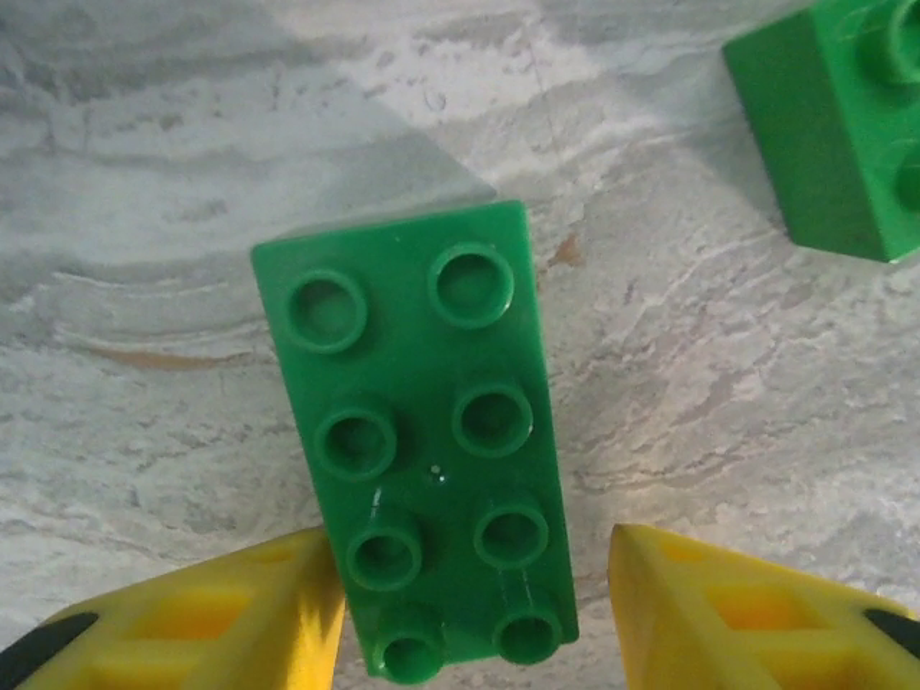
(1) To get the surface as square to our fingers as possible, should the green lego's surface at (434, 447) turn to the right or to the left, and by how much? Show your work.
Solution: Normal (right, down, forward): [0.05, 0.27, -0.96]
Fingers: [0.02, -0.43, 0.90]
Result: turn it left by 4 degrees
